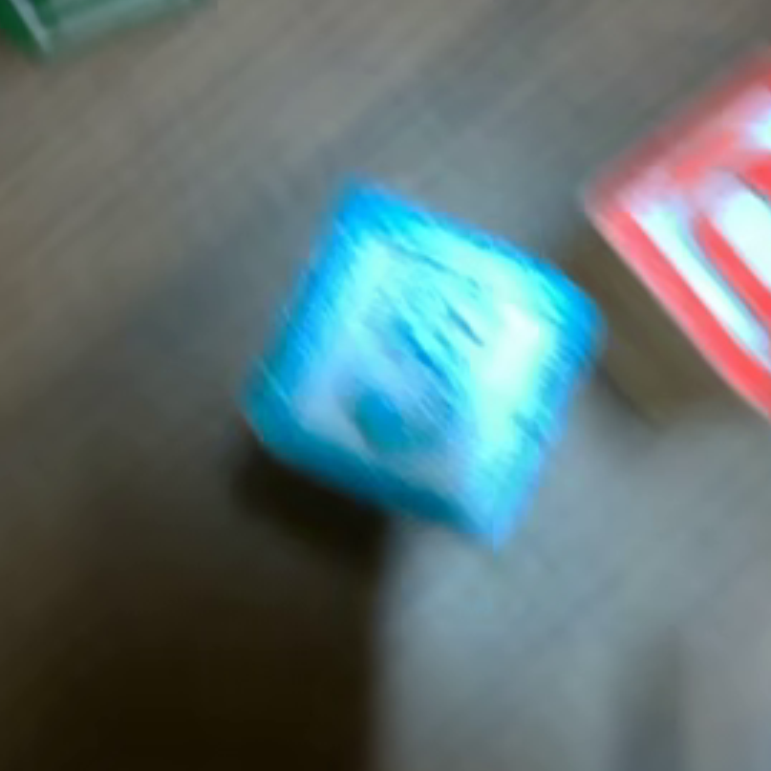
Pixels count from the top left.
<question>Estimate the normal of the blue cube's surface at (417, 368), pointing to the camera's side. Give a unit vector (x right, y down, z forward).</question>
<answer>x=0.04, y=-0.14, z=-0.99</answer>
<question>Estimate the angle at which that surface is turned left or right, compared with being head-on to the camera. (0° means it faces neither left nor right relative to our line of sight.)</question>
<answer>4° right</answer>
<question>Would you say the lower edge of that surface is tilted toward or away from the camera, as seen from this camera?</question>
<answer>Toward</answer>
